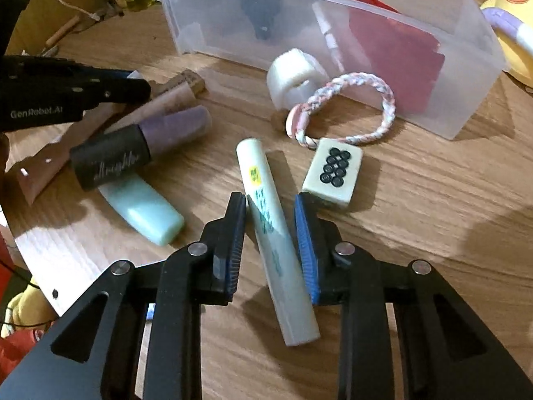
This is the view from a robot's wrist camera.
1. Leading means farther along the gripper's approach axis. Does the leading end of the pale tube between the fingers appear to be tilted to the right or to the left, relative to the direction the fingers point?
left
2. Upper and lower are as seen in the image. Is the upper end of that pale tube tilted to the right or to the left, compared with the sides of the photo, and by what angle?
15 degrees left
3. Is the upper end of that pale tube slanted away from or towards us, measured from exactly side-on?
away
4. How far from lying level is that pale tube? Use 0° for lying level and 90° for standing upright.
3 degrees
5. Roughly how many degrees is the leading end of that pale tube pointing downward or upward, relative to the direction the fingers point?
34 degrees up
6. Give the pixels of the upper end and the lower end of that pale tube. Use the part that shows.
<249, 138> and <303, 343>
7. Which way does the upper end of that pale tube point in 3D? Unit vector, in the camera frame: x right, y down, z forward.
[-0.22, -0.86, 0.46]
